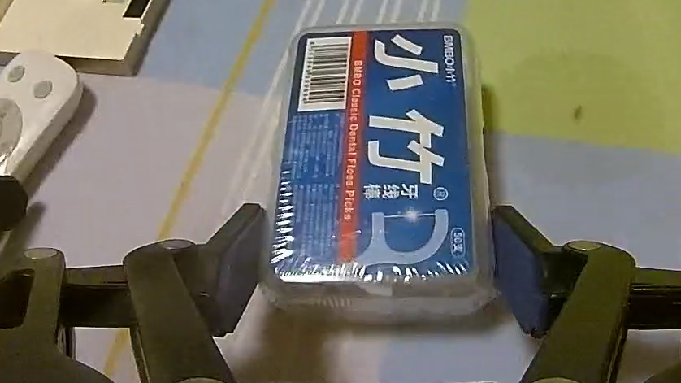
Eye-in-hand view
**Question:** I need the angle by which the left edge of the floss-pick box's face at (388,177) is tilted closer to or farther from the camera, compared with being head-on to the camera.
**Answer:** 5° farther

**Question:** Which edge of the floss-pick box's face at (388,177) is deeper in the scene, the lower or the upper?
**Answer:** upper

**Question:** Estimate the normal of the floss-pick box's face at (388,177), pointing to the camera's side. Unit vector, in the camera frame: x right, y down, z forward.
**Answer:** (-0.15, -0.43, -0.89)

